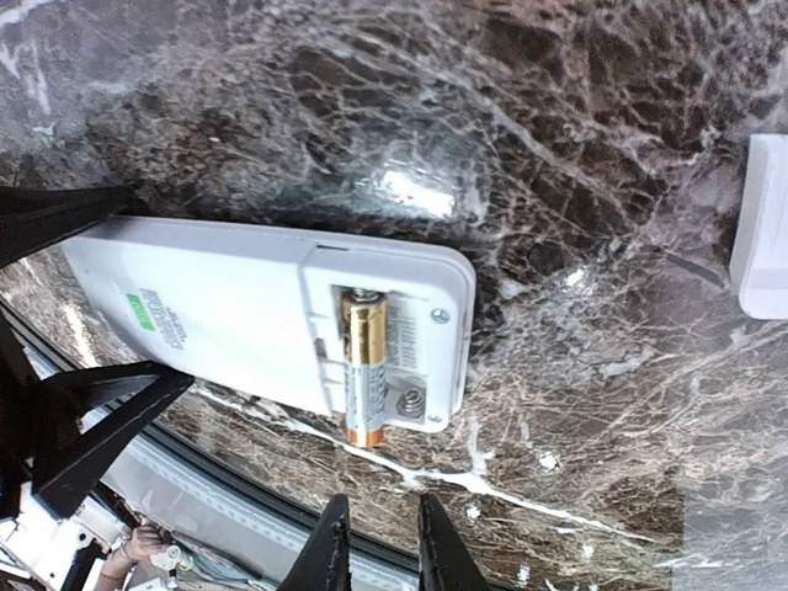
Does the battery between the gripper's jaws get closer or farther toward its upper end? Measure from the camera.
closer
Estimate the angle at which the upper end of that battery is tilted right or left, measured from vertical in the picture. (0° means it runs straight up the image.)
0°
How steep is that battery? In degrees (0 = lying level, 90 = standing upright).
8°
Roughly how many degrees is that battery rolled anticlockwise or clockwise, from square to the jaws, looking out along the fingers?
clockwise by 2°
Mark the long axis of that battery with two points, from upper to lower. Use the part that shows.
365,289 and 364,446
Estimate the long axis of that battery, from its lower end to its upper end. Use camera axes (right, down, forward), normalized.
(0.04, -0.86, -0.50)
